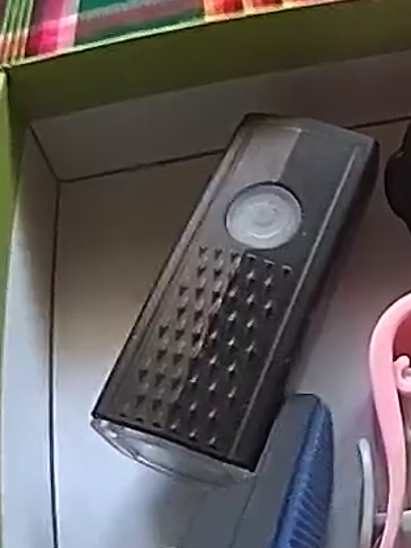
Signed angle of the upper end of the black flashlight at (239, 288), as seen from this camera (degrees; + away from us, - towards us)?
27
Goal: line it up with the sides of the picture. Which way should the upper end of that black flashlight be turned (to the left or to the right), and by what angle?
turn it left by 25 degrees
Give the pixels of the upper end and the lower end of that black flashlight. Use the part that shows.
(324, 111) and (159, 467)
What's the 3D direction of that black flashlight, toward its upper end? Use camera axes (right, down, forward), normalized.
[0.41, -0.81, 0.43]
